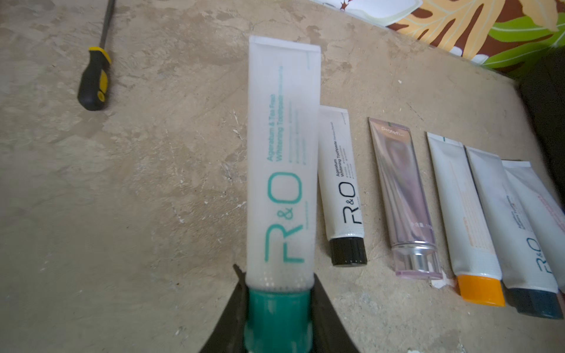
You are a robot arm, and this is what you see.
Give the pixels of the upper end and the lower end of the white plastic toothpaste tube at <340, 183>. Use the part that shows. <333, 103> and <346, 266>
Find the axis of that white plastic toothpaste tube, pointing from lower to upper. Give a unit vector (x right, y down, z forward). x=0.08, y=-0.85, z=0.51
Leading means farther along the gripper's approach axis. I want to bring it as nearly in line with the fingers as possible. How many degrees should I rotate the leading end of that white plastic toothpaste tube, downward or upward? turn it down by 31°
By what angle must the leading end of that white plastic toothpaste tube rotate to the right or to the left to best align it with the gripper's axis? turn it left by 6°
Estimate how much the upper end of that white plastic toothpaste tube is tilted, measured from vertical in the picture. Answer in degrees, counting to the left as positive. 5
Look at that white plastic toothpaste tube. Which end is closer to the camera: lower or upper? lower
